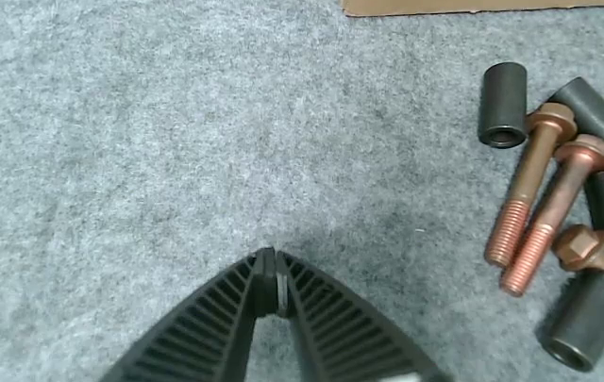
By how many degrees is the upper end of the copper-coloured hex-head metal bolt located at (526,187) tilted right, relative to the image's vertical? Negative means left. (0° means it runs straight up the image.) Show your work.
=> Ends: upper (559,104); lower (494,265)
Result: 22
